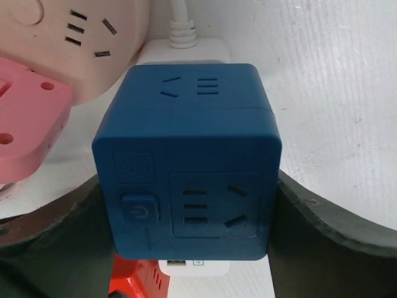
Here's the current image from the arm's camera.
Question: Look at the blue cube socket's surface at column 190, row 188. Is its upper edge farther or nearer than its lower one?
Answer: Nearer.

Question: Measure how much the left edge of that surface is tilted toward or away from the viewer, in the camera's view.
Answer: Away from the viewer by 1 degree.

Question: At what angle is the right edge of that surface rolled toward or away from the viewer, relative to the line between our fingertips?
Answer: 0 degrees.

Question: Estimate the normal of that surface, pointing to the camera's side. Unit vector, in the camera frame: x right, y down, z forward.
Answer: (0.00, 0.53, -0.85)

